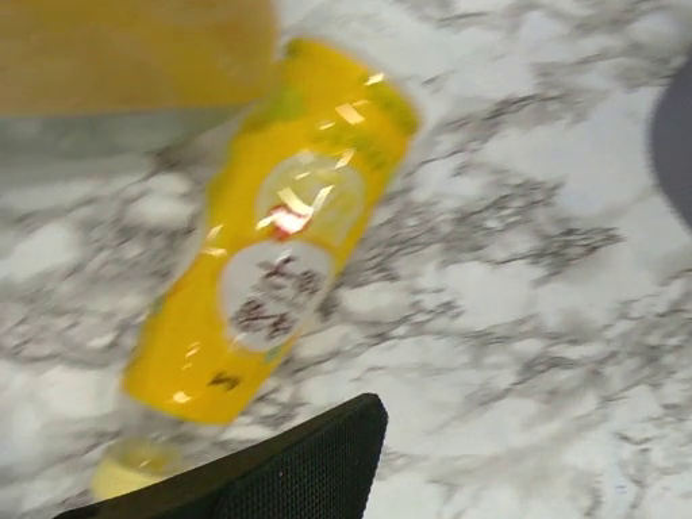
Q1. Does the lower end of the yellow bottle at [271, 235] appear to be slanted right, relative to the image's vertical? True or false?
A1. false

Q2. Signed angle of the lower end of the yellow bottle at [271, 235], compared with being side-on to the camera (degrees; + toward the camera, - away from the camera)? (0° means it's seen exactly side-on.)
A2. -3

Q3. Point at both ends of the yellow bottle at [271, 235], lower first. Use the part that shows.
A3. [173, 416] and [366, 63]

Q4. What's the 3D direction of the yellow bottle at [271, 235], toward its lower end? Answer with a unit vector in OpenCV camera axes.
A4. x=-0.46, y=0.89, z=0.02

